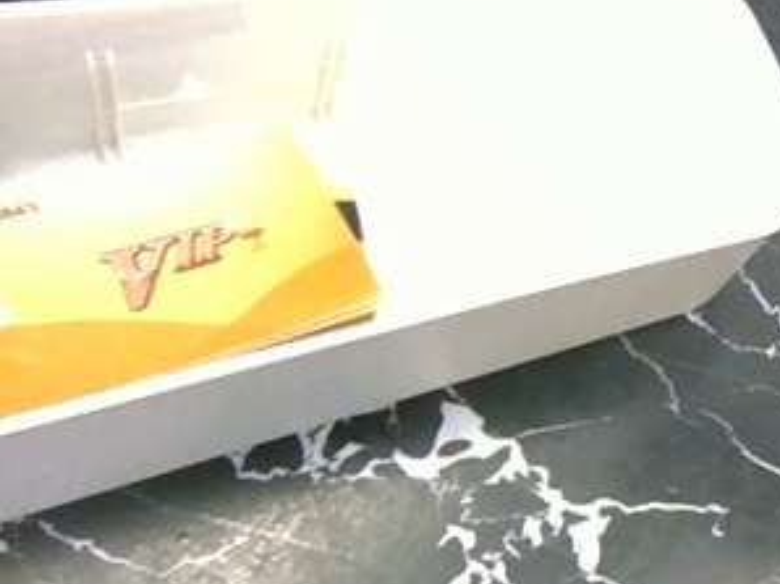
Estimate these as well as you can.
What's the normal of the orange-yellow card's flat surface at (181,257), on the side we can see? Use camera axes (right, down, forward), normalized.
x=0.12, y=-0.38, z=-0.92
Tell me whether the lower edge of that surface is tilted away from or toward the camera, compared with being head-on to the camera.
toward
